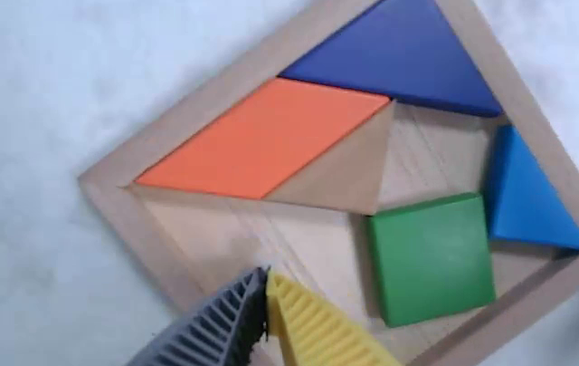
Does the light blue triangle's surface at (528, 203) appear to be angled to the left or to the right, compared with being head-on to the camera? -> right
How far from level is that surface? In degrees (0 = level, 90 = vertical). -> 3°
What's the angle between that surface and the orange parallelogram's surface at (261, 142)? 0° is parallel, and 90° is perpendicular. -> 4°
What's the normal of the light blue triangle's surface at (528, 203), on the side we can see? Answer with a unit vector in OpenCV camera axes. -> [0.12, -0.03, -0.99]
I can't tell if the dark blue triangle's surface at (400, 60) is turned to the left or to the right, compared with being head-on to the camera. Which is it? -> right
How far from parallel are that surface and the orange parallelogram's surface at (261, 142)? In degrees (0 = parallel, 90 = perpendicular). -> 1°
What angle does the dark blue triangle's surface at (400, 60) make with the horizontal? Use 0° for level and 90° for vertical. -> 1°
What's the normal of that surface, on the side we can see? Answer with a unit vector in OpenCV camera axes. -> [0.09, 0.01, -1.00]
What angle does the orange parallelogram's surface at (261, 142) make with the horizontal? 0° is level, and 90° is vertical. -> 2°
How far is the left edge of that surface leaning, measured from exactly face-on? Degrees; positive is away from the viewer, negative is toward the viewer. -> -1
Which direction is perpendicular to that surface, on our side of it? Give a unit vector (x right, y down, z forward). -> [0.09, 0.03, -1.00]
